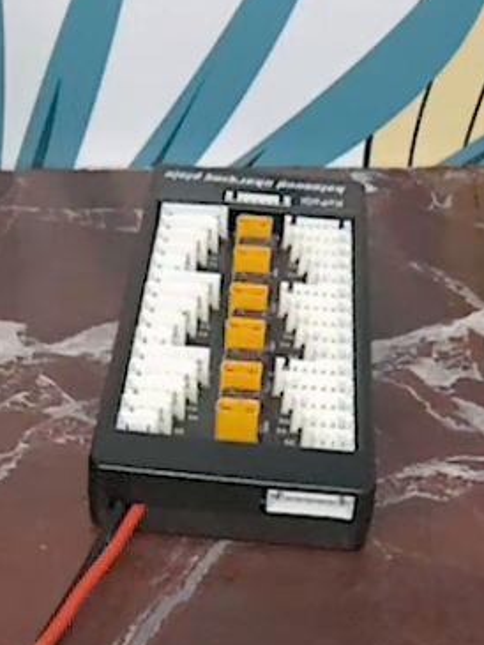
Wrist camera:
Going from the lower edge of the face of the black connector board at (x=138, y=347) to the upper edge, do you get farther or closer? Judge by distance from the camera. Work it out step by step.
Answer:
Normal (right, down, forward): x=0.05, y=-0.84, z=-0.54
Result: farther
